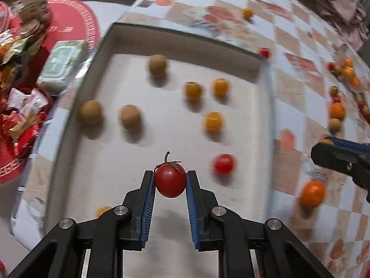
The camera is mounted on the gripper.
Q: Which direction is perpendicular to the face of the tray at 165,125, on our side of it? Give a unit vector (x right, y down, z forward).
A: x=0.19, y=-0.25, z=-0.95
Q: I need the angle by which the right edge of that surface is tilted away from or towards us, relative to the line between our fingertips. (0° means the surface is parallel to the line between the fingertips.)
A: 6° away
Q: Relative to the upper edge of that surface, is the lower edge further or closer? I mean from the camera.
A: closer
